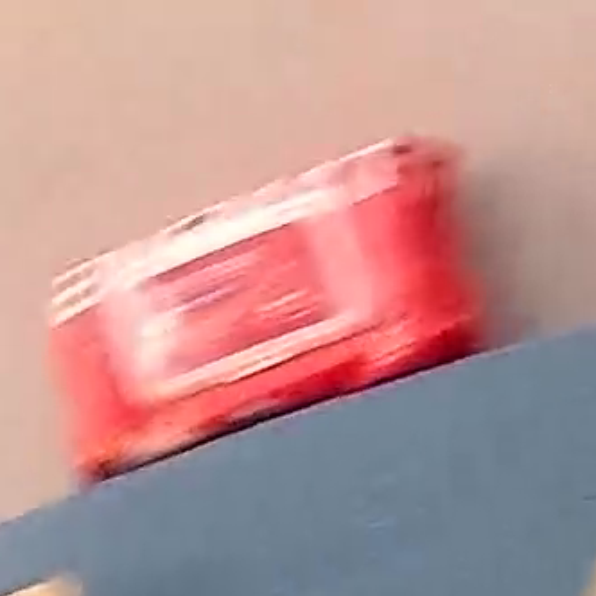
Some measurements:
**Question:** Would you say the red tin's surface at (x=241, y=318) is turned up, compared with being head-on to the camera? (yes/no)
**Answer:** Yes

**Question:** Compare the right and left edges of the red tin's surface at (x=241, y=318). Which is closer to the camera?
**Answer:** The right edge

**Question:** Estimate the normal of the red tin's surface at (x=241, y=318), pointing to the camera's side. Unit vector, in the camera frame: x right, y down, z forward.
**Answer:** x=-0.34, y=-0.23, z=-0.91

